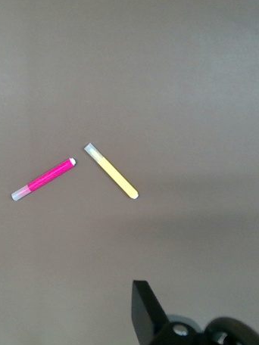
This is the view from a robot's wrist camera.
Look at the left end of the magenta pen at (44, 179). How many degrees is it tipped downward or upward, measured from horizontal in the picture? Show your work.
Ends: left (12, 198); right (75, 160)
Result: 31 deg downward.
